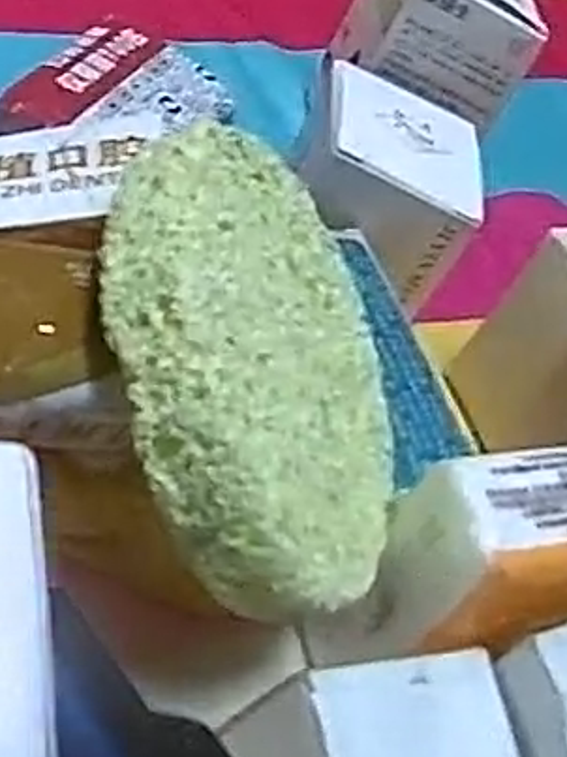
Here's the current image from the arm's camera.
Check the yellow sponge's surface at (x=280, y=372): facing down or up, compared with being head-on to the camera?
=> Up.
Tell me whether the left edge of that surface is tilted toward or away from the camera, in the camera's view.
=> Toward.
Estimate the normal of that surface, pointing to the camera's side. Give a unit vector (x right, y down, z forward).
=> (0.88, -0.29, -0.38)
